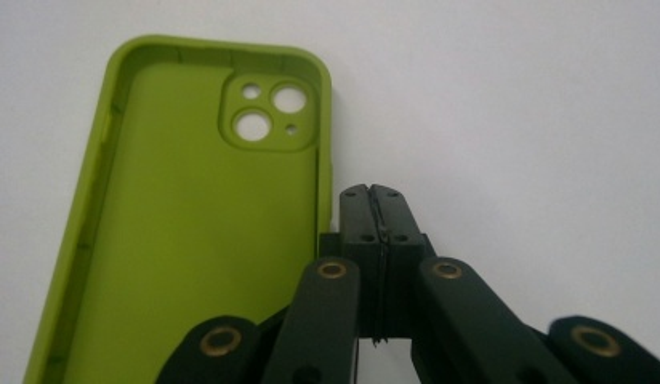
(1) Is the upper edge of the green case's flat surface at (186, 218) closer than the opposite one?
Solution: no
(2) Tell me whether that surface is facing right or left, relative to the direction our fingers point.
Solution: right
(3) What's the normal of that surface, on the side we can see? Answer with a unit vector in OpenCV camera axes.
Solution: (0.13, -0.31, -0.94)
